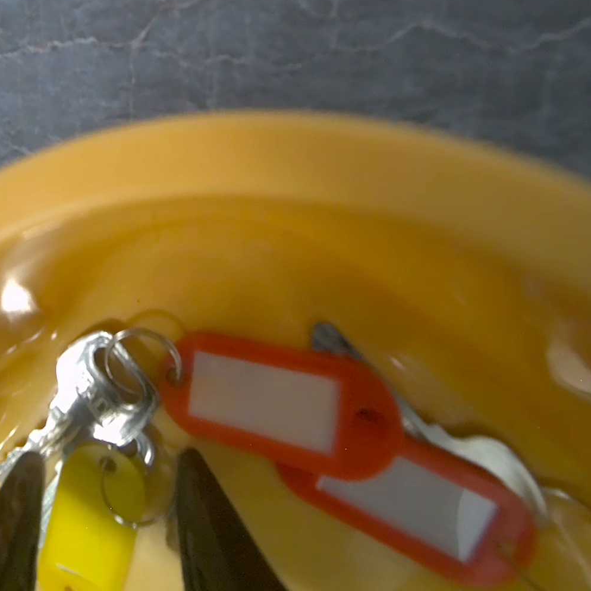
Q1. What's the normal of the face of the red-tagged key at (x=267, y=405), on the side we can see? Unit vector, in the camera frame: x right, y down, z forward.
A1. x=0.07, y=0.12, z=-0.99

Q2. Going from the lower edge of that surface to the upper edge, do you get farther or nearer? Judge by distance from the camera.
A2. nearer

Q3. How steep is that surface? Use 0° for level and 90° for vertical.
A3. 8 degrees

